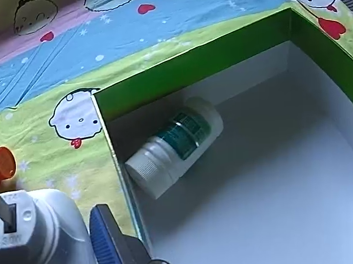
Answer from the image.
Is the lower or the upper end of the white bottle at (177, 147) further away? the upper end
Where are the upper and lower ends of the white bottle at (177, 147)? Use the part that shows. (214, 108) and (138, 185)
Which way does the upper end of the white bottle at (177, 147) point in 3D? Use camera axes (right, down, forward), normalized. (0.68, -0.65, 0.35)
